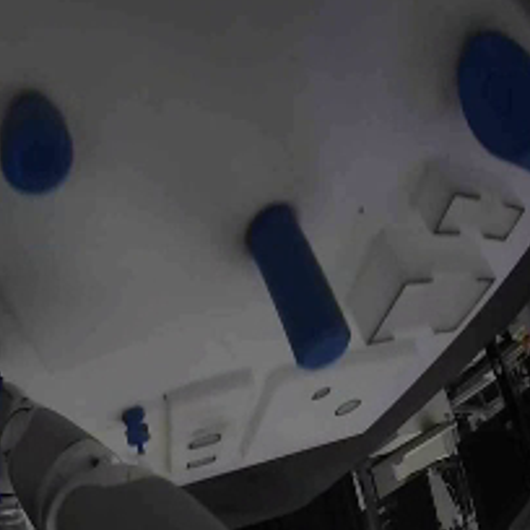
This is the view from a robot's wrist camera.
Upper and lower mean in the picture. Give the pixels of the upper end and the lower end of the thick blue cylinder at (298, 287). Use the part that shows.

(262, 212) and (328, 365)

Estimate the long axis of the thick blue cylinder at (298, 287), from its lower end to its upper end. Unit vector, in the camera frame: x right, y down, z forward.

(-0.40, -0.75, 0.52)

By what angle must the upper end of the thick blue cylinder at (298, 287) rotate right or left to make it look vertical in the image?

turn it right by 23 degrees

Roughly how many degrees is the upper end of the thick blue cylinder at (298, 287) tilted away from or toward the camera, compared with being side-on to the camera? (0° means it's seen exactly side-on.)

away by 28 degrees

